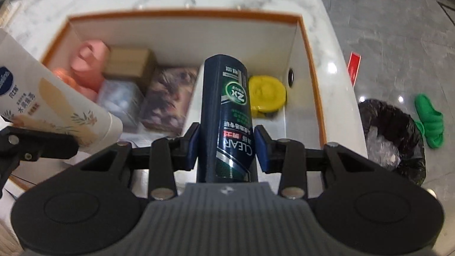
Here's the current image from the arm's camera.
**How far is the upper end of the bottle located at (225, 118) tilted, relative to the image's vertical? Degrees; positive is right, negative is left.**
-1

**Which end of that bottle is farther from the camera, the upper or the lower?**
upper

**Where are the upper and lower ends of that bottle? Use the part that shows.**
(223, 54) and (227, 182)

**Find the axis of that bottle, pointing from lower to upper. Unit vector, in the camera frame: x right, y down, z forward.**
x=-0.03, y=-0.89, z=0.46

